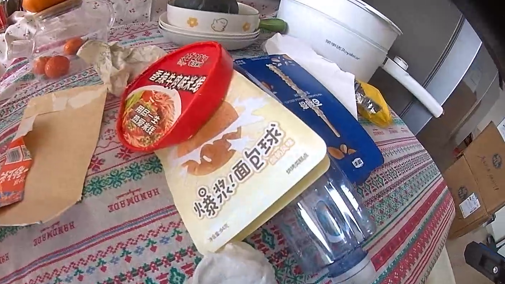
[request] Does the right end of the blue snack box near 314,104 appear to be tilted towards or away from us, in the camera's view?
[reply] Towards
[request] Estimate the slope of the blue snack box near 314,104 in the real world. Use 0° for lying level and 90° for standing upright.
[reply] 2°
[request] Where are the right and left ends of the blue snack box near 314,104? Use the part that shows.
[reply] 373,172 and 244,48
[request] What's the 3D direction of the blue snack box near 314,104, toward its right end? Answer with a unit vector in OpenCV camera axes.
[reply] [0.59, 0.70, -0.42]
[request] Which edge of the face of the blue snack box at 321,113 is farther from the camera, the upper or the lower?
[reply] Upper
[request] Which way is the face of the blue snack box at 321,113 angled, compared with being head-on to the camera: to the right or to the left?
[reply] Right
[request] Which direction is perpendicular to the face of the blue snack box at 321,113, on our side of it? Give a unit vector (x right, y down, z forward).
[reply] [0.15, -0.60, -0.79]
